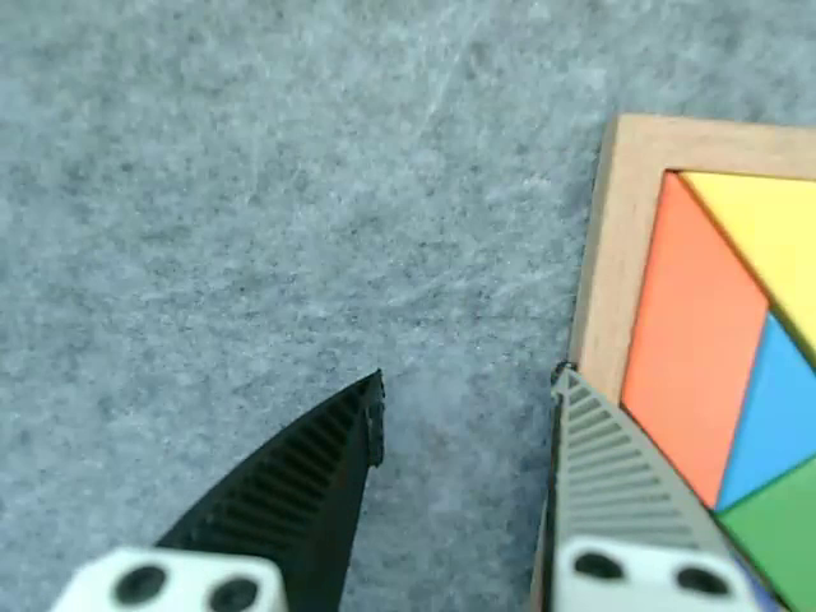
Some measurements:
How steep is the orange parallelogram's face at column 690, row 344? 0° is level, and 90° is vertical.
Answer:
2 deg
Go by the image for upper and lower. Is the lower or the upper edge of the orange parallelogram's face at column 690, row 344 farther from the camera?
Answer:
Lower
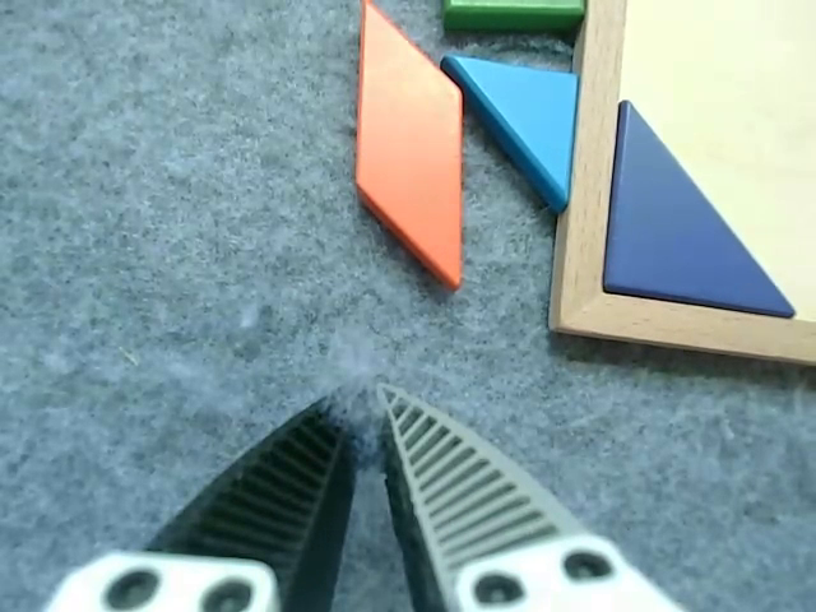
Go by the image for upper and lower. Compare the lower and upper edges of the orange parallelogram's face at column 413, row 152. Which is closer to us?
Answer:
Lower
